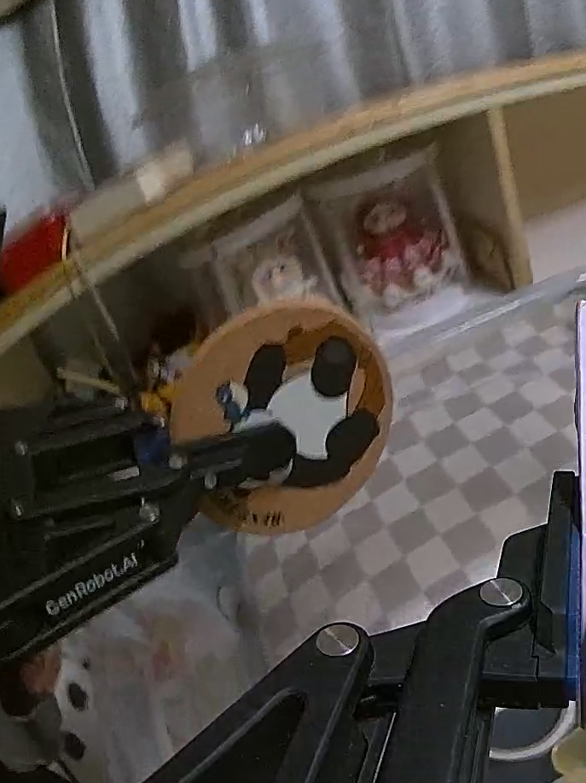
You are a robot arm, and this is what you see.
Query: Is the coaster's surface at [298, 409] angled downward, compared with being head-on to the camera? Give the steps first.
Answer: Normal (right, down, forward): [0.37, 0.36, -0.86]
Result: Yes
